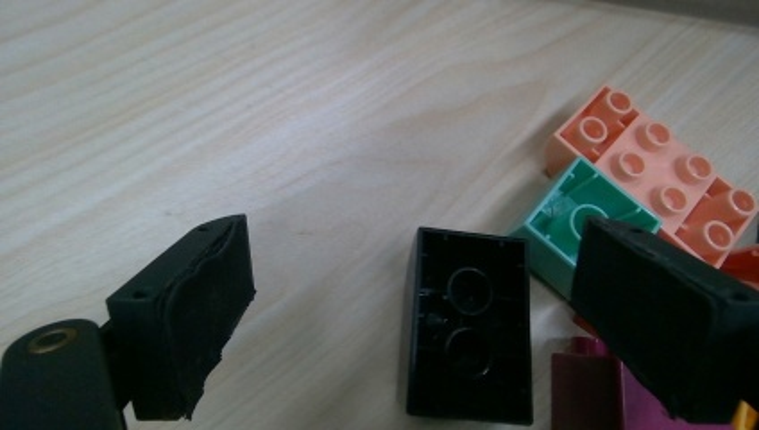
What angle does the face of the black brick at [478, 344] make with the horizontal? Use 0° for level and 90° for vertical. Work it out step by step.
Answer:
Normal (right, down, forward): [0.01, -0.30, -0.96]
Up: [0.09, -0.31, -0.95]
Result: 5°
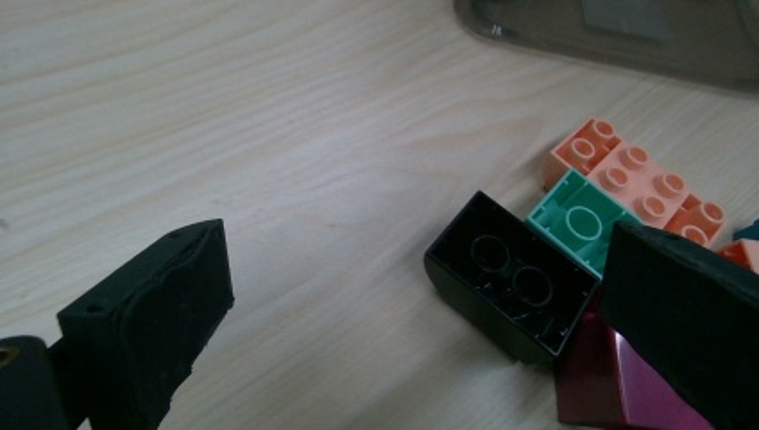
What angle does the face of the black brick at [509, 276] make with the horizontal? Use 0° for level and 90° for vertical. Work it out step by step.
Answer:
Normal (right, down, forward): [0.08, -0.46, -0.89]
Up: [0.11, -0.46, -0.88]
Result: 2°
